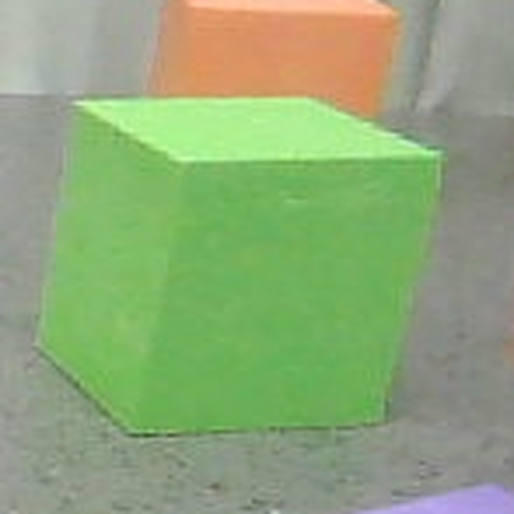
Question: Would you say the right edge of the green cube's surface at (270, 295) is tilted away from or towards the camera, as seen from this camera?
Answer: away from the camera

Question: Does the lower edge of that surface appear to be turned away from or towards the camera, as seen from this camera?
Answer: away from the camera

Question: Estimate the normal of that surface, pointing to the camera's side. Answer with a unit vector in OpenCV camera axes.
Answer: (0.45, 0.30, -0.84)

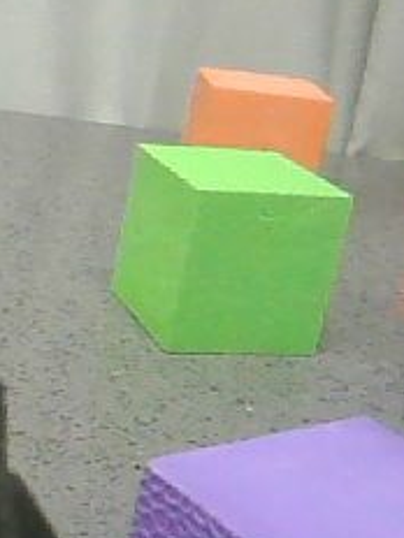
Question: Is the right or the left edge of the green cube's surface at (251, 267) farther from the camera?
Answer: the right edge

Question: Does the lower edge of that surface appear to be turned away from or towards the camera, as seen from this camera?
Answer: away from the camera

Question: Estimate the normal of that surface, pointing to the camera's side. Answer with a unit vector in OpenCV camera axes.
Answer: (0.39, 0.36, -0.85)

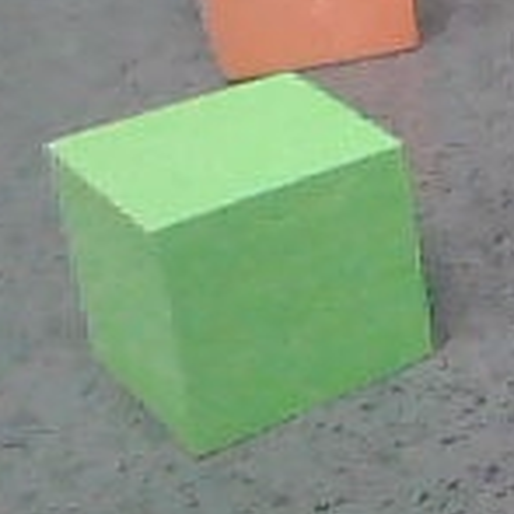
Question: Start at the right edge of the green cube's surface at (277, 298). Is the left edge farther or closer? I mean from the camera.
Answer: closer

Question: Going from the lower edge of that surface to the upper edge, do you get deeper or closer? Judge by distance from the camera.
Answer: closer

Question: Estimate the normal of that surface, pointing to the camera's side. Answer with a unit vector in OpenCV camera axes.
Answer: (0.42, 0.37, -0.83)

